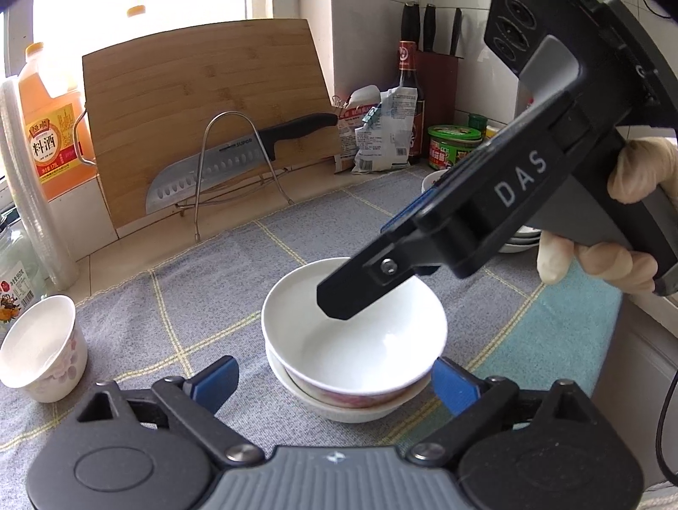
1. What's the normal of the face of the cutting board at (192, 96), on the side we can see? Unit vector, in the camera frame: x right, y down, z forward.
x=0.57, y=0.10, z=-0.82
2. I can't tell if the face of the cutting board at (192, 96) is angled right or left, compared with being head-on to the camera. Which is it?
right
